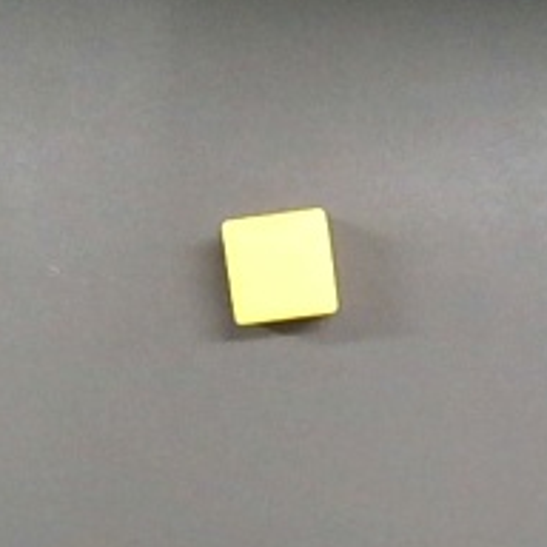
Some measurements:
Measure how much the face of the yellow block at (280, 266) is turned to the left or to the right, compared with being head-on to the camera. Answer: Left by 1°
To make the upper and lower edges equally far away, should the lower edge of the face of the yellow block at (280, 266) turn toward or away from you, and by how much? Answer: Turn it away from me by 5°
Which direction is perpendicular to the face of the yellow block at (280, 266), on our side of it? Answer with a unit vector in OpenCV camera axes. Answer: [-0.02, -0.09, -1.00]
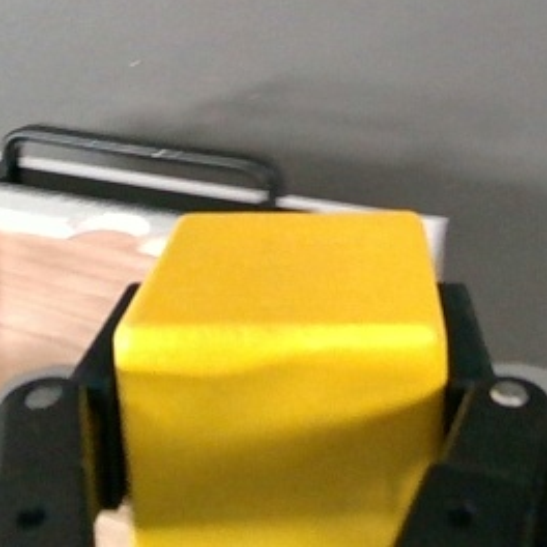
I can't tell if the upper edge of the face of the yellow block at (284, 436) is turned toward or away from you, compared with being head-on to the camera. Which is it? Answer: Toward
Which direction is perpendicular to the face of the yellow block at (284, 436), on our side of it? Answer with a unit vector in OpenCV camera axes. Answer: [-0.09, 0.45, -0.89]
